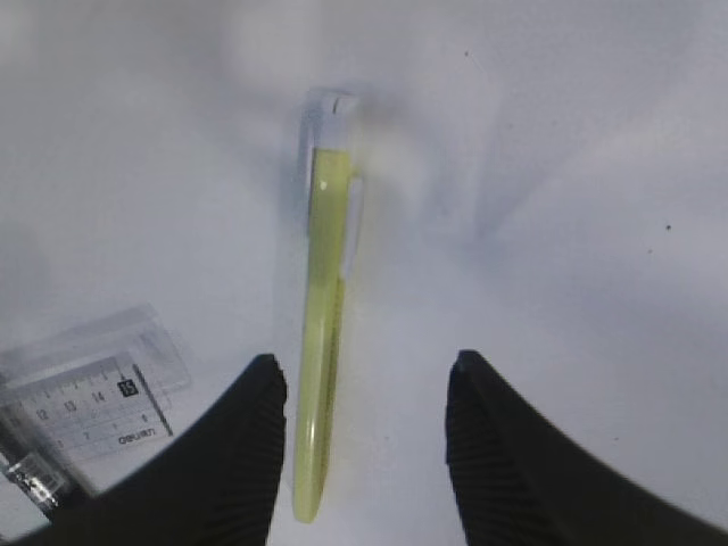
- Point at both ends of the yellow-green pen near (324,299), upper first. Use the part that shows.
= (341,93) and (306,521)
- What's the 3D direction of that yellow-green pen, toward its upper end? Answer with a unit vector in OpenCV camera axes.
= [0.10, -0.91, -0.40]
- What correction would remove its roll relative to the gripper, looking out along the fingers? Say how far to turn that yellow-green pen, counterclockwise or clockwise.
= turn it 5 deg CCW
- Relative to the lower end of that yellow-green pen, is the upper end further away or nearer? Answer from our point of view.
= nearer
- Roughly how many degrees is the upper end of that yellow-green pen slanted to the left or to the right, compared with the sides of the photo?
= 5 deg right
